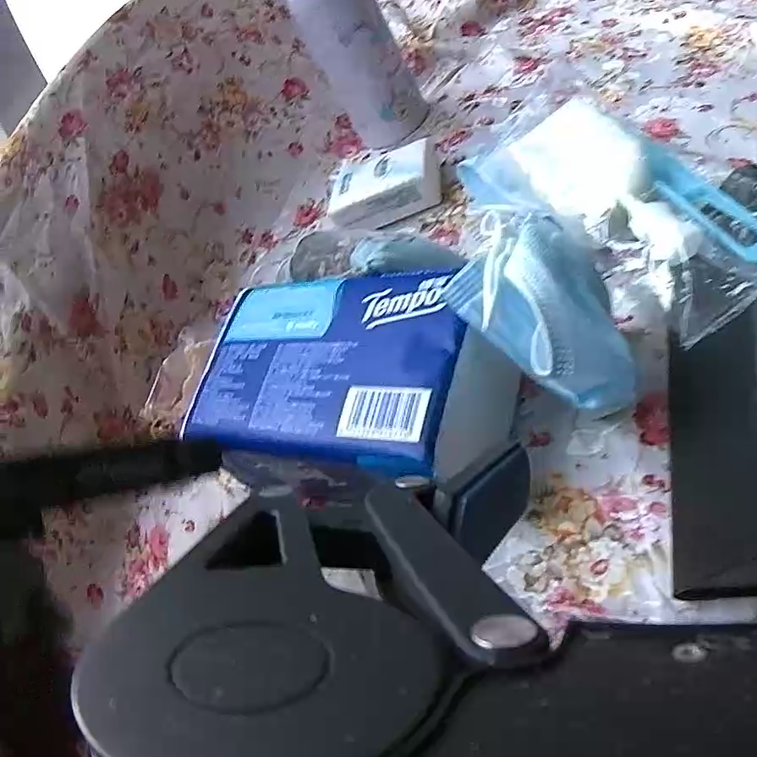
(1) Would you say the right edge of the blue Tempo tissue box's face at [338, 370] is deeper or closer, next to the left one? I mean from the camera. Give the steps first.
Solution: Normal (right, down, forward): (-0.52, -0.50, -0.69)
Result: closer
